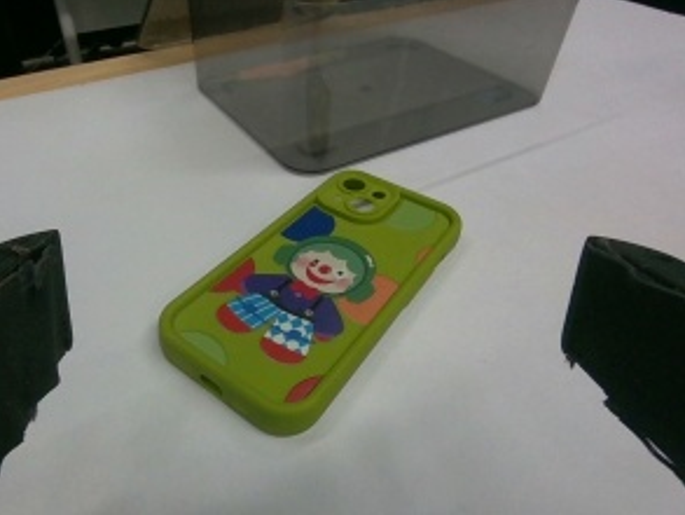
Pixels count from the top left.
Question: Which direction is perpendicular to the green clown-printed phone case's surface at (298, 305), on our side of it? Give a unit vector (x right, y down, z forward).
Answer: [0.10, -0.74, -0.67]

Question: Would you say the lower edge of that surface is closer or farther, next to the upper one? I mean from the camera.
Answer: closer

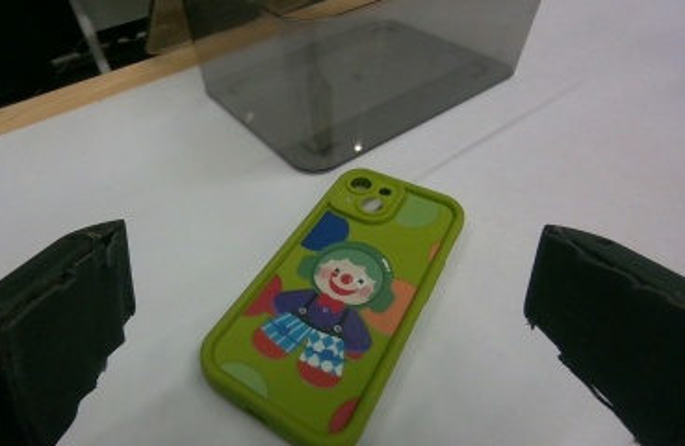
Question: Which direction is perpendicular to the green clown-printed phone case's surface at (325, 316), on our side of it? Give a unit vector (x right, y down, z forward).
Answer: [0.03, -0.68, -0.73]

